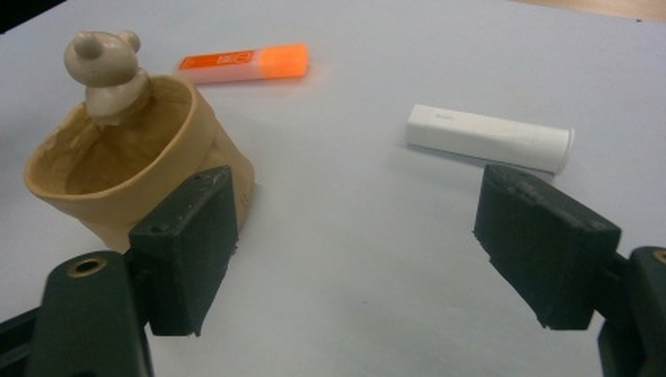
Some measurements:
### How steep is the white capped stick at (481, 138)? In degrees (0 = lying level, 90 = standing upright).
2°

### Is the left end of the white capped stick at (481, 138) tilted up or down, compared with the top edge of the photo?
up

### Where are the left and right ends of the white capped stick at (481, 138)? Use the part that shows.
(407, 122) and (568, 156)

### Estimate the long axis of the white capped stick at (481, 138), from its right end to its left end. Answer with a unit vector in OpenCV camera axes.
x=-0.89, y=-0.27, z=0.37

